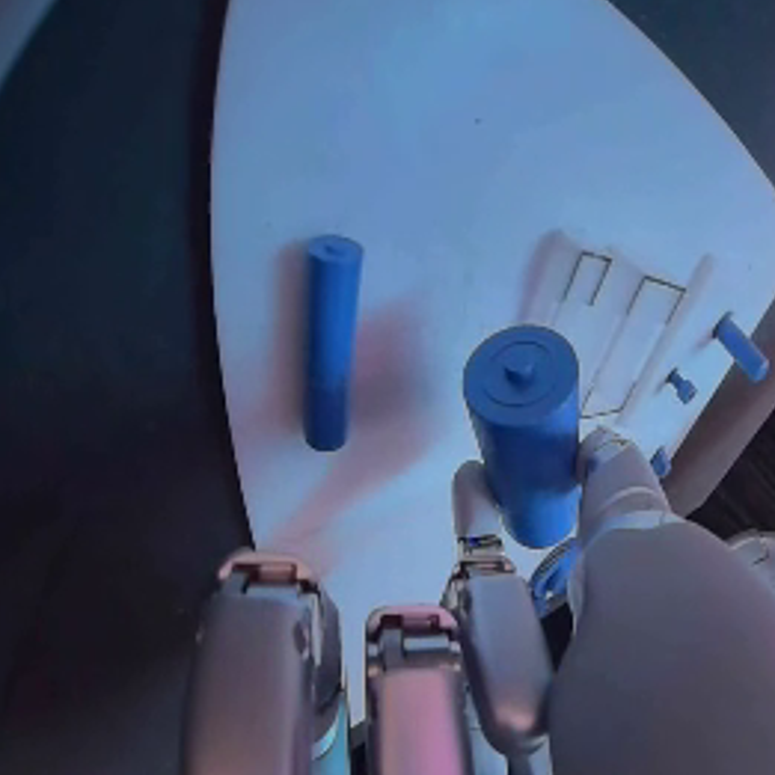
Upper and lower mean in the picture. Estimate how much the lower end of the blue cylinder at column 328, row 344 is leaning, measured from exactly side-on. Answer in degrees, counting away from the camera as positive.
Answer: 32
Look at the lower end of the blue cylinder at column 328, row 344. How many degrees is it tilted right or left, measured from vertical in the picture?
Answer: 4 deg left
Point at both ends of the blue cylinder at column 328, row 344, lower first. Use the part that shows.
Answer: column 324, row 450 and column 339, row 237
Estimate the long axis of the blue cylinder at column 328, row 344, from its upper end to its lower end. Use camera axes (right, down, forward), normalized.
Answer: (-0.14, 0.81, 0.56)
